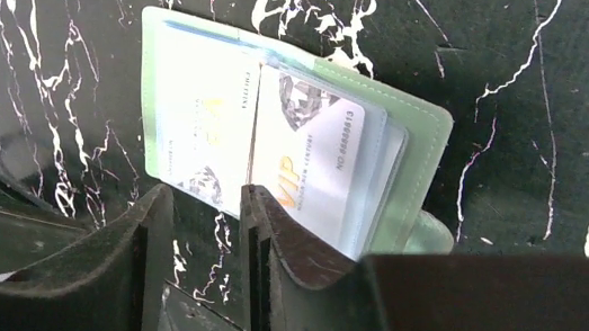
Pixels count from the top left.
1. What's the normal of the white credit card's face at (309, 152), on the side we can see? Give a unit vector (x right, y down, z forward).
[-0.48, 0.38, -0.79]
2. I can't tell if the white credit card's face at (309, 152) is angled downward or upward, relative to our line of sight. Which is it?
downward
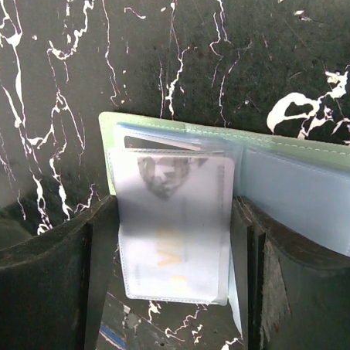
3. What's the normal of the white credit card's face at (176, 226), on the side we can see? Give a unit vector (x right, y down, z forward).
[-0.15, 0.44, -0.88]
